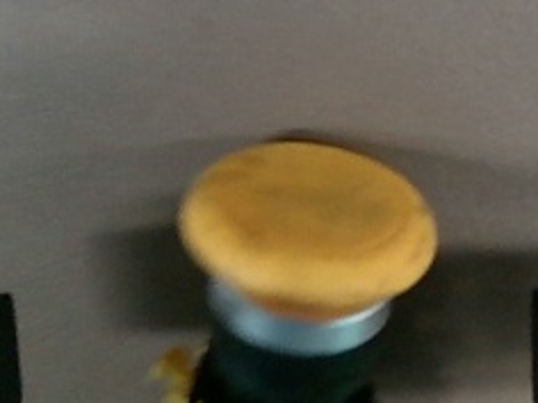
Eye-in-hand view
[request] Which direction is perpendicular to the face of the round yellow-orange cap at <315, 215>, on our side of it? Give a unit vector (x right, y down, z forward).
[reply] (0.09, -0.77, -0.63)
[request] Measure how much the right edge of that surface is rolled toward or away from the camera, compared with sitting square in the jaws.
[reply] Away by 8°.
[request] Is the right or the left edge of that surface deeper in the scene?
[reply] Right.
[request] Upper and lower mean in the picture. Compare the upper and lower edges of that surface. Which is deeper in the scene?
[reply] Upper.
